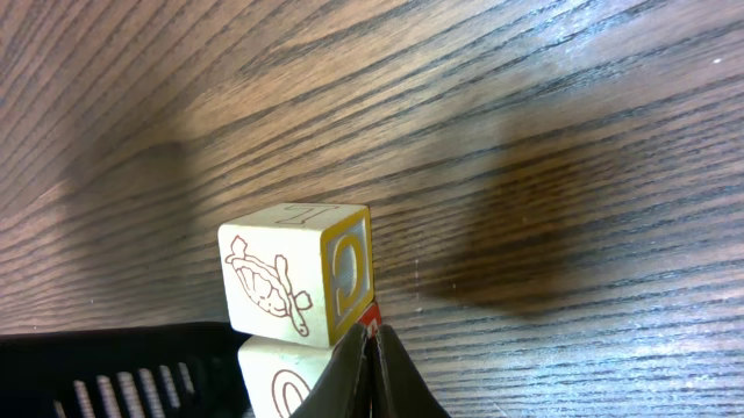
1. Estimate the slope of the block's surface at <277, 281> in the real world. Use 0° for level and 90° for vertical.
3°
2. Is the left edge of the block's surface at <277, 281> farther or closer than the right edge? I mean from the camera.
farther
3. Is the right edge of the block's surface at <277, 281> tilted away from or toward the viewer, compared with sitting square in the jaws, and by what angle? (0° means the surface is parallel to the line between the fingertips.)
toward by 19°
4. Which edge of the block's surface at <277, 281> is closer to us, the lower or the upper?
upper
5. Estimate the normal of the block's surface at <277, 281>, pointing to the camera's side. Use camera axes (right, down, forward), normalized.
x=-0.33, y=0.23, z=-0.92
